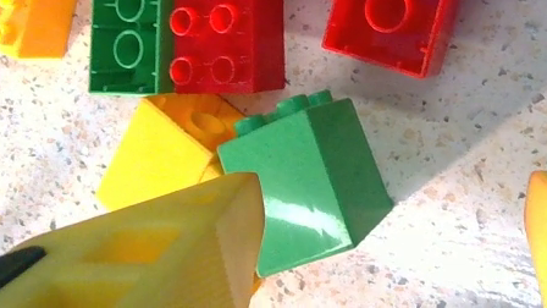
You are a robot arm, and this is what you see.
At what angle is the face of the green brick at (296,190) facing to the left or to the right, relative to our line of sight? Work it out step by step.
Normal (right, down, forward): x=-0.51, y=0.18, z=-0.84
Result: to the left by 29 degrees
